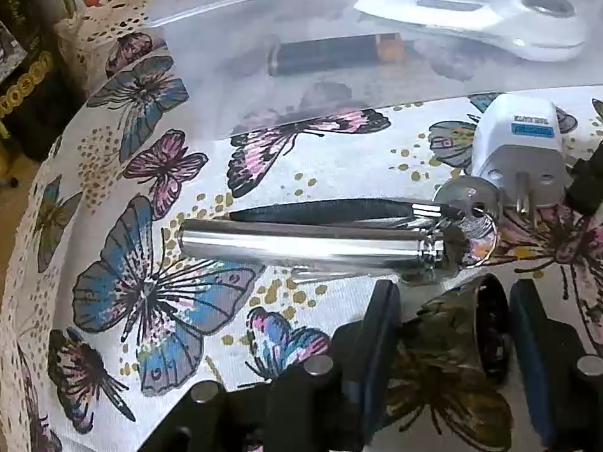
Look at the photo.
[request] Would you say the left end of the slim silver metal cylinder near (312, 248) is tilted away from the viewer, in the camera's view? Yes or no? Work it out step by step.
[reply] Ends: left (180, 236); right (447, 254)
Axis, right to left (right, down, forward): (-0.93, -0.04, 0.37)
Result: Yes
